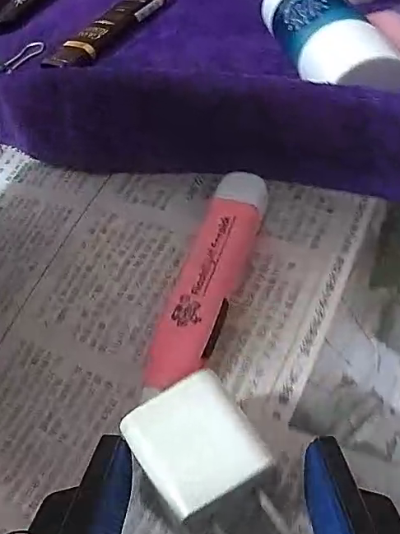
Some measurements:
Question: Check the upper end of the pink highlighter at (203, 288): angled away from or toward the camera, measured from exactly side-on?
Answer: Away.

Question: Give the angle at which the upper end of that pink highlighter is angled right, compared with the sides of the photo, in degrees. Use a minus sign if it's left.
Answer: 23

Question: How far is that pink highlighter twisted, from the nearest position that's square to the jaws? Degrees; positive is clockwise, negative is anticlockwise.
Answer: 24

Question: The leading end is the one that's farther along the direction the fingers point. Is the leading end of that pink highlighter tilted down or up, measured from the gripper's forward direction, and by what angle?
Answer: Up by 50 deg.

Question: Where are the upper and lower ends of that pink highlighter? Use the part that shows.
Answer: (251, 173) and (156, 402)

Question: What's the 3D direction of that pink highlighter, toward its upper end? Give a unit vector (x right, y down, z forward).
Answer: x=0.35, y=-0.81, z=0.47

